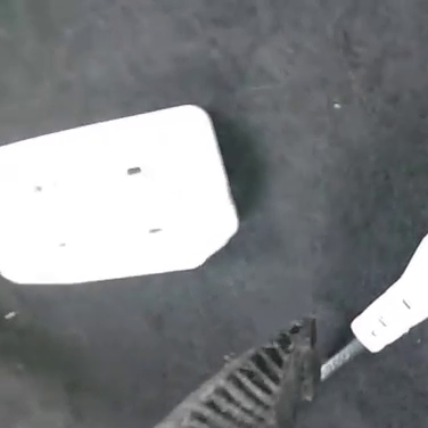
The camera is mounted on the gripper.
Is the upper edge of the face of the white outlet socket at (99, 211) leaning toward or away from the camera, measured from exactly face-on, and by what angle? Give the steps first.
Normal (right, down, forward): [-0.37, 0.34, -0.87]
Result: Toward the camera by 23°
